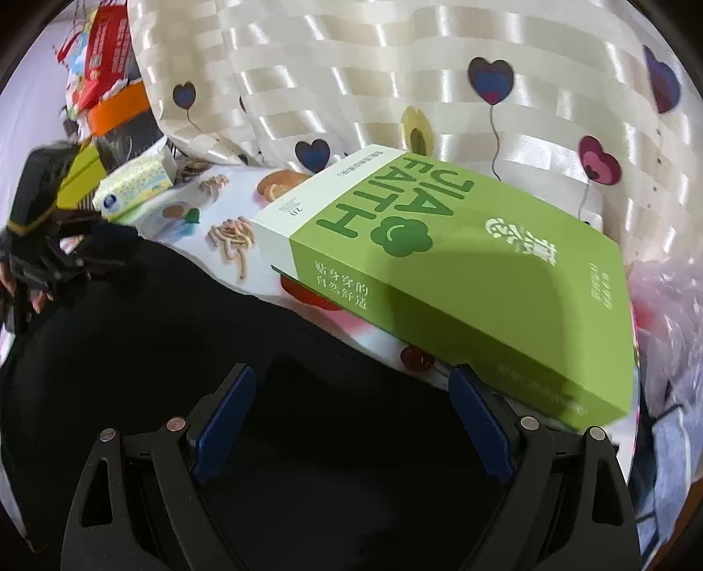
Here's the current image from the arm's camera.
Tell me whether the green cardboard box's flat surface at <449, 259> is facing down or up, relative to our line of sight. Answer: up
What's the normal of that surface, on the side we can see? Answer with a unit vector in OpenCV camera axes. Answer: (-0.06, -0.62, -0.78)
